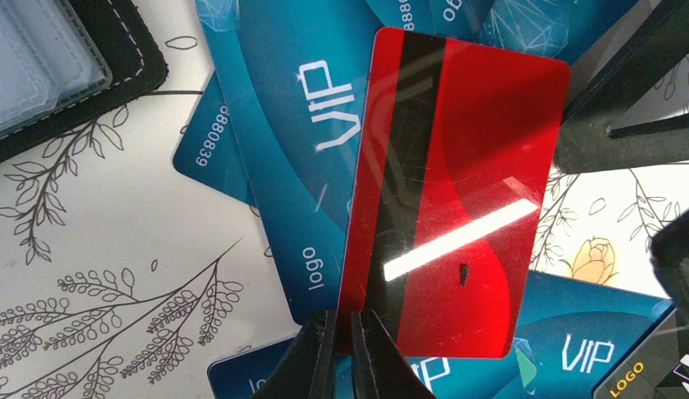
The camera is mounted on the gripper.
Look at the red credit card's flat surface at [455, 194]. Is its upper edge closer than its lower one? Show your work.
Normal (right, down, forward): (0.18, 0.16, -0.97)
Result: Yes
